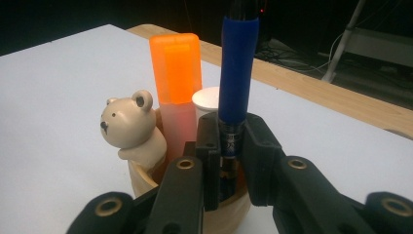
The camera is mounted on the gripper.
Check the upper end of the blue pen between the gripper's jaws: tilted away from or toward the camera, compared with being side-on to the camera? toward
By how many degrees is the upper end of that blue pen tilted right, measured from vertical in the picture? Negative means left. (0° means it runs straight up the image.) 3
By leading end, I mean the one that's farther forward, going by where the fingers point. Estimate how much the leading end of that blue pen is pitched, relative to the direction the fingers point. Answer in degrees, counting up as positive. -75
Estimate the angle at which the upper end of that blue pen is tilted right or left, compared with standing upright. 4° left
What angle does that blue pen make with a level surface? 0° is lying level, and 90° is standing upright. 81°
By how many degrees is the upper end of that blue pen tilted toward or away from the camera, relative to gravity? 8° away
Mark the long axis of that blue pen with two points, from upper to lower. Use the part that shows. (239, 0) and (229, 201)
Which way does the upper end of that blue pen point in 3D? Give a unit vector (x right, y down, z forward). (-0.03, -0.84, -0.54)
